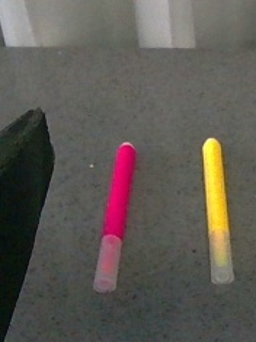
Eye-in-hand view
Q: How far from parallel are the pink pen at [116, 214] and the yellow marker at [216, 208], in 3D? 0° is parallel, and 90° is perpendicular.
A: 4°
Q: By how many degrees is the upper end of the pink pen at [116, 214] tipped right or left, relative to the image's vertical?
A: Right by 10°
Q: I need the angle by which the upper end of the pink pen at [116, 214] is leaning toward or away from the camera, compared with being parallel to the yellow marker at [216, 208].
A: Away by 1°
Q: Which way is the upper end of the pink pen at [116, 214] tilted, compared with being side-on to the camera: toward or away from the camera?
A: Away
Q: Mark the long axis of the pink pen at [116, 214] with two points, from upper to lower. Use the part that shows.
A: [129, 143] and [103, 292]
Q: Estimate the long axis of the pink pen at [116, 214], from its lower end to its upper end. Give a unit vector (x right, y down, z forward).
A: (0.11, -0.73, 0.67)
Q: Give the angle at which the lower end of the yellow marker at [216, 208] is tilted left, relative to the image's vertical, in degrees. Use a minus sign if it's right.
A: -5
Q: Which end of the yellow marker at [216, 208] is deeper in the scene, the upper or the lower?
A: Upper
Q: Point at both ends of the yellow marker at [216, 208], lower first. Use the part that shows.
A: [222, 283] and [211, 138]
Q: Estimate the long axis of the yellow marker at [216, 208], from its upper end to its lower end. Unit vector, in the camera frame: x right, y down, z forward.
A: (-0.04, 0.75, -0.66)
